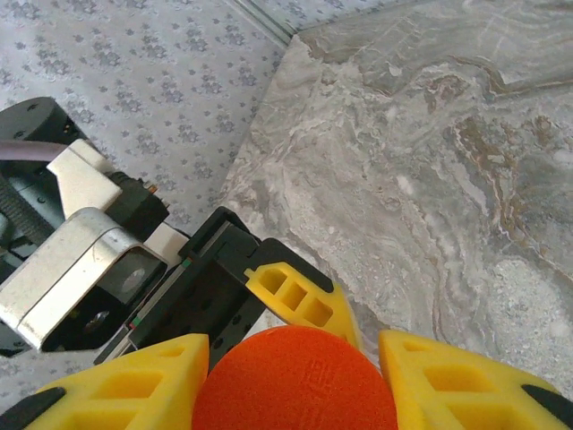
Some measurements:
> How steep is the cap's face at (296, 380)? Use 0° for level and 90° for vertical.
46 degrees
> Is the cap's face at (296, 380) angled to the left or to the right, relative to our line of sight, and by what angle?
0 degrees
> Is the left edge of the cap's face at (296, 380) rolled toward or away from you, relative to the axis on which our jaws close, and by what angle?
0 degrees
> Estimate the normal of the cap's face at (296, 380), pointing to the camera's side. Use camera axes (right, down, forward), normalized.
(-0.02, -0.49, -0.87)
